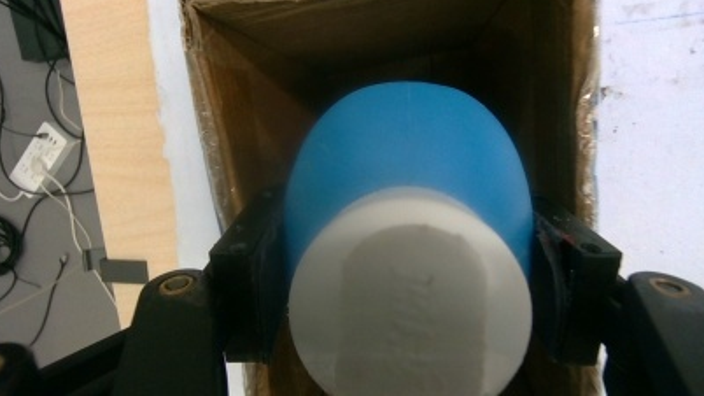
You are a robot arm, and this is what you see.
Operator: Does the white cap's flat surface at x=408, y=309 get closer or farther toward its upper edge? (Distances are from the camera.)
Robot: closer
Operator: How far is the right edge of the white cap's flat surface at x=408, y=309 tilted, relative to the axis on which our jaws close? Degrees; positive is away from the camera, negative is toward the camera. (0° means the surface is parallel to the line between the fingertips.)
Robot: -4
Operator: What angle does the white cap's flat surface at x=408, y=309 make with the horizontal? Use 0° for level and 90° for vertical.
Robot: 8°
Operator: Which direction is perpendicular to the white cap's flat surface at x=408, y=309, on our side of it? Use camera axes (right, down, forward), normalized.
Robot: x=-0.09, y=0.10, z=-0.99
